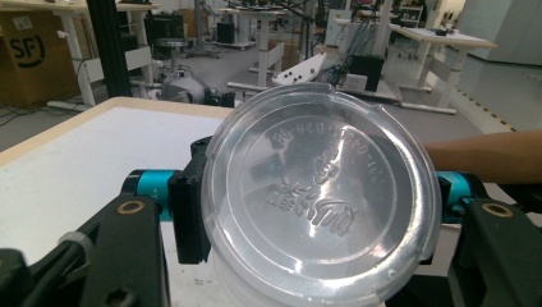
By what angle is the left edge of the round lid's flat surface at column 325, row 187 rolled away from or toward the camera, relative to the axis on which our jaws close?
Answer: Away from the camera by 3°
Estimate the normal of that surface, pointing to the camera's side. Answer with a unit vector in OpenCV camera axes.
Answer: x=-0.05, y=-0.25, z=-0.97
